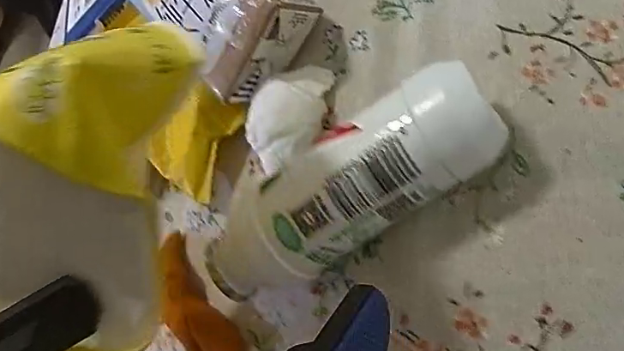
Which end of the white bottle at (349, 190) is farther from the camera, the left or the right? left
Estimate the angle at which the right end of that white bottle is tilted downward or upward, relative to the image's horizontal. 34° up
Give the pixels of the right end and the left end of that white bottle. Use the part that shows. (489, 99) and (213, 285)
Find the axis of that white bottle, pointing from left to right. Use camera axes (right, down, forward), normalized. (0.73, -0.50, -0.46)
